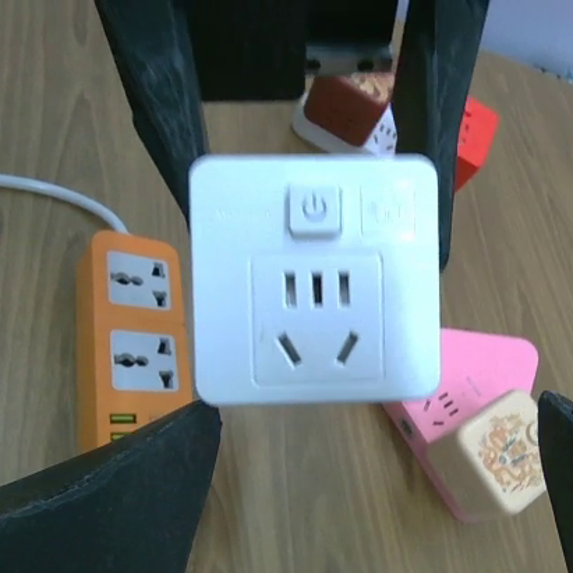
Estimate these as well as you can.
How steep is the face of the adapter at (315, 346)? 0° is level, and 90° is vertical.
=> 37°.
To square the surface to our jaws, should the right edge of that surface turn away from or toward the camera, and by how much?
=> Turn it toward the camera by 5°.
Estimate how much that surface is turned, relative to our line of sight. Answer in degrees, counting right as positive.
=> -4
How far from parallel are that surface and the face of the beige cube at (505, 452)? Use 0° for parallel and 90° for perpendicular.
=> 25°.
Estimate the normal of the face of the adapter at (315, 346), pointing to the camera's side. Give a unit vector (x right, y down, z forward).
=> [-0.12, -0.08, -0.99]
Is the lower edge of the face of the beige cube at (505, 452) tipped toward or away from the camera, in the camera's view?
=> Toward the camera.
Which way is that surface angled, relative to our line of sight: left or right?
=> Right.
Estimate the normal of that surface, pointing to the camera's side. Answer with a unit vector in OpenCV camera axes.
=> [0.10, -0.45, -0.89]
